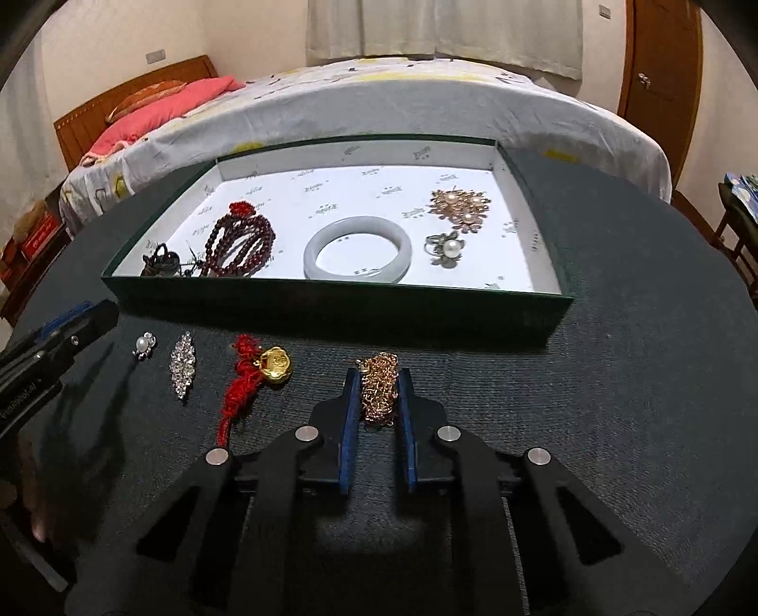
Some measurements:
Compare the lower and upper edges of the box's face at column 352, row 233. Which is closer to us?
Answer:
lower
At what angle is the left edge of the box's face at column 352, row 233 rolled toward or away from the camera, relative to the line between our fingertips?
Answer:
4° away
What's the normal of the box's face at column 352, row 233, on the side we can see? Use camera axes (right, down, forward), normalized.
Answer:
(-0.07, -0.64, -0.77)
